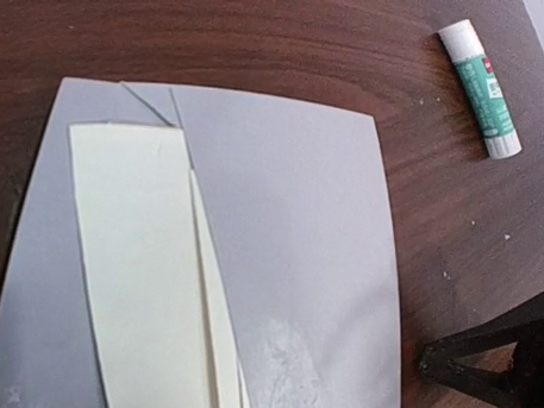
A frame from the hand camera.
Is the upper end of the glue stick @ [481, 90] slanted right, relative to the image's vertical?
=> no
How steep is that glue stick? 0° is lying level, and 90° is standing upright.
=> 1°
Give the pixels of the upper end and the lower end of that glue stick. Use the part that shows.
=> [452, 24] and [504, 158]
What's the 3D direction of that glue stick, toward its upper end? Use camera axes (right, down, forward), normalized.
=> [-0.41, -0.90, -0.14]
